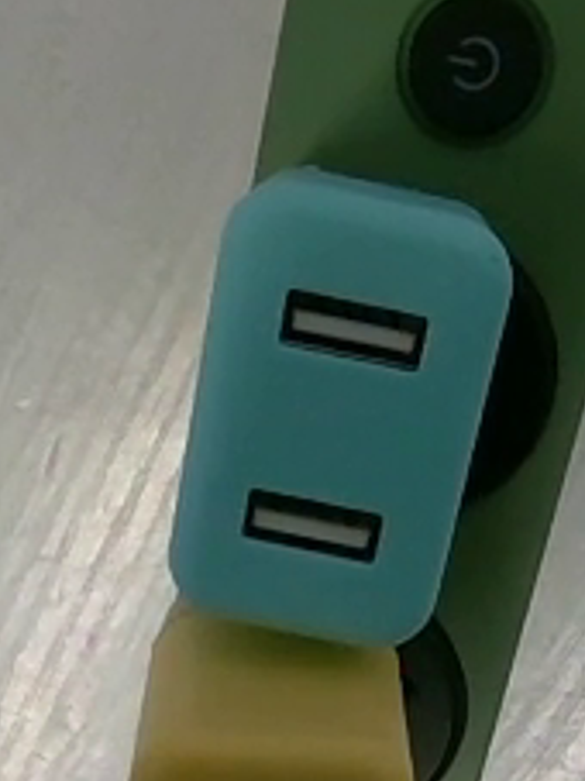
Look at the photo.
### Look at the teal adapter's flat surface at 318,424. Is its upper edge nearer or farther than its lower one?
nearer

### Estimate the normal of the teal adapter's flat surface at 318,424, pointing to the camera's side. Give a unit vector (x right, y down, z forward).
[-0.02, 0.12, -0.99]

